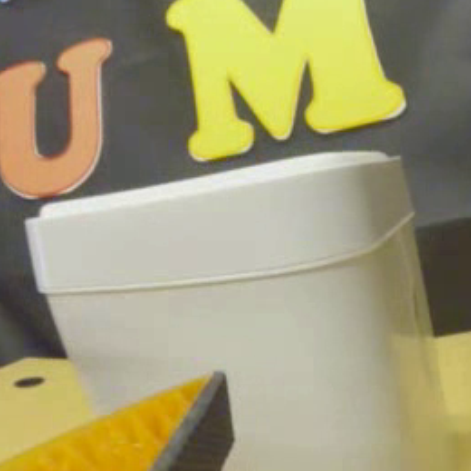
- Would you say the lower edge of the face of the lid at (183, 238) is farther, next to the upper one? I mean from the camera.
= Yep.
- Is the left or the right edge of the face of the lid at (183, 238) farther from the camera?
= The left edge.
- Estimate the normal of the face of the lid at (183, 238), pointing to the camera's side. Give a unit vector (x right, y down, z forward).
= (-0.35, 0.18, -0.92)
